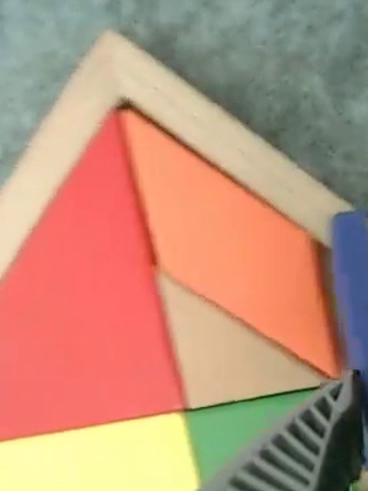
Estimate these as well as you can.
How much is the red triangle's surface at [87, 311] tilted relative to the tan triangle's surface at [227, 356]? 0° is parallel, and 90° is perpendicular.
2 deg.

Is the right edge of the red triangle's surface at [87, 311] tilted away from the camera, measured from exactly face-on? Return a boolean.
False

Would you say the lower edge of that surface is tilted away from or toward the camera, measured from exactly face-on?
Away from the camera.

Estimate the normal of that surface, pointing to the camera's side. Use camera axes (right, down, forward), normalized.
(-0.33, 0.11, -0.94)

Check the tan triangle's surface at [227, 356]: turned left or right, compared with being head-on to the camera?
Left.

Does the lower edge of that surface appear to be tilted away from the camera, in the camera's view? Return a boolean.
True

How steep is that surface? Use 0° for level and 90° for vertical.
3 deg.

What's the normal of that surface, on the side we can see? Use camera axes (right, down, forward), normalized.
(-0.29, 0.13, -0.95)

